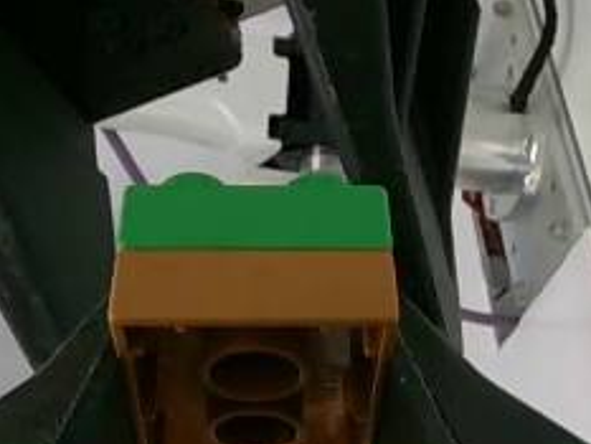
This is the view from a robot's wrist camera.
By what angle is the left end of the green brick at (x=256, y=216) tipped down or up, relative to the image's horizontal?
1 deg down.
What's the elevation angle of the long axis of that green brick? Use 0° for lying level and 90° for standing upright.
78 deg.
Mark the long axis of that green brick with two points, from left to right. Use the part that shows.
(x=120, y=218) and (x=391, y=214)
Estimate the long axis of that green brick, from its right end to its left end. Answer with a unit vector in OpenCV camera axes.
[-1.00, 0.02, -0.03]
